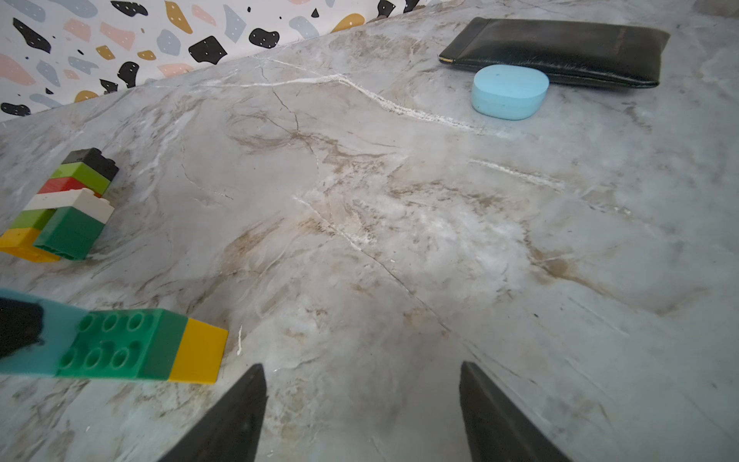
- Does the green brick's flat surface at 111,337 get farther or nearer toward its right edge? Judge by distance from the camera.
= Nearer
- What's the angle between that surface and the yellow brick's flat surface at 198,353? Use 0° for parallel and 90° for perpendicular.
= 86°
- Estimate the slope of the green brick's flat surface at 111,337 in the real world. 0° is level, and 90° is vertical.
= 8°
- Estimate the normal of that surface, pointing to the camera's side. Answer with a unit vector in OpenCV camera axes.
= [-0.11, -0.40, -0.91]
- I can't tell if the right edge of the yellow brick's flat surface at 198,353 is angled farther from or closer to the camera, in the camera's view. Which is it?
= Farther
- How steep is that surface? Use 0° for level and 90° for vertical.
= 90°
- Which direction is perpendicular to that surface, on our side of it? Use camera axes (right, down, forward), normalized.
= [0.98, -0.03, -0.19]
